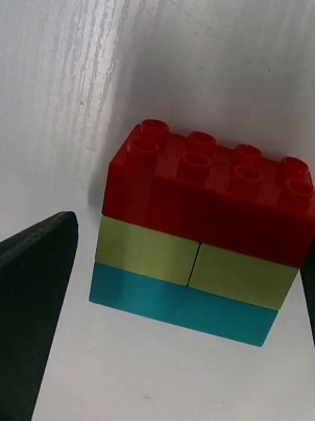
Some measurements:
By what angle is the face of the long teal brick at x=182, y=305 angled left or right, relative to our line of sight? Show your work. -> Normal (right, down, forward): (-0.16, 0.55, -0.82)
Result: Left by 9 degrees.
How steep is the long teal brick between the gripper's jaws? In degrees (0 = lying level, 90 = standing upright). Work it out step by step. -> Ends: right x=273, y=330; left x=89, y=282
Axis, left to right (right, down, forward): (0.96, 0.28, 0.00)
Up: (-0.20, 0.54, -0.82)
Result: 2 degrees.
